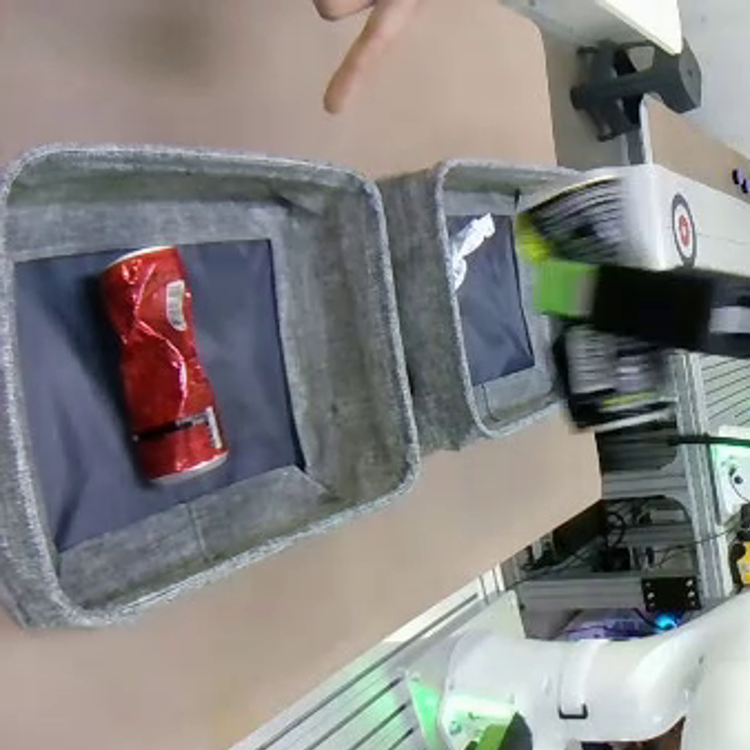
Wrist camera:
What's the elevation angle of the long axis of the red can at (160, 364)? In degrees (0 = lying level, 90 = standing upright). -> 1 degree
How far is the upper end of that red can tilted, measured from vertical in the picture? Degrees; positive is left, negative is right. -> 11
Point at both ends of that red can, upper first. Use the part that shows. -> (141, 250) and (186, 477)
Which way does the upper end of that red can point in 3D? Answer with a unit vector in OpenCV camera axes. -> [-0.21, -0.97, -0.08]
